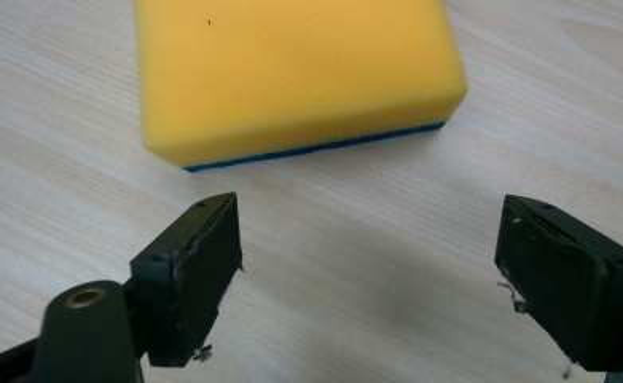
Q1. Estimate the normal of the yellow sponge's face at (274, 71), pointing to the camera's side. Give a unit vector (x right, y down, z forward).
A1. (-0.08, -0.17, -0.98)

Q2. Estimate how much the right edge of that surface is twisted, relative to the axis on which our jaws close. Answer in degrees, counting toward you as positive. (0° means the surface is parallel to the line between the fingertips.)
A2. 1

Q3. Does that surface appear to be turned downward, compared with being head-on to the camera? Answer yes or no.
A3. No

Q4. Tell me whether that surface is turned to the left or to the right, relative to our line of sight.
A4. To the left

